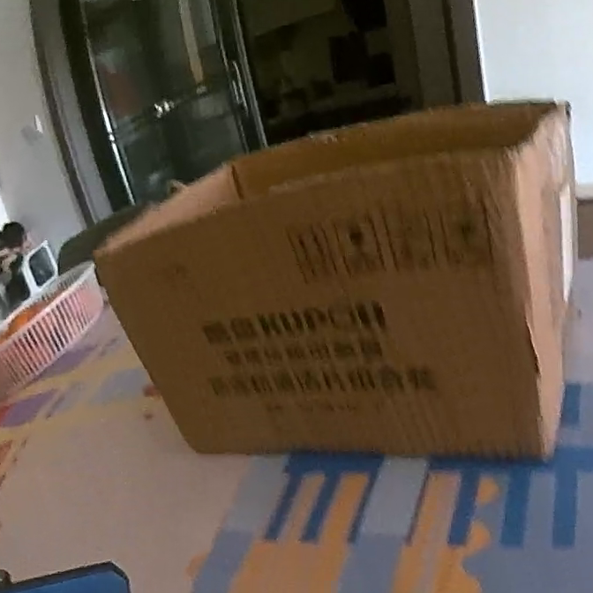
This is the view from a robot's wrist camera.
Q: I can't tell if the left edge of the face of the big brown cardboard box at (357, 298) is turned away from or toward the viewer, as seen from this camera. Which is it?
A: away from the viewer
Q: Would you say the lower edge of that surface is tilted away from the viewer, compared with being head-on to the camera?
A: yes
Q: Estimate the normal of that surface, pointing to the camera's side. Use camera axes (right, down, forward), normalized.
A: x=-0.46, y=0.51, z=-0.73
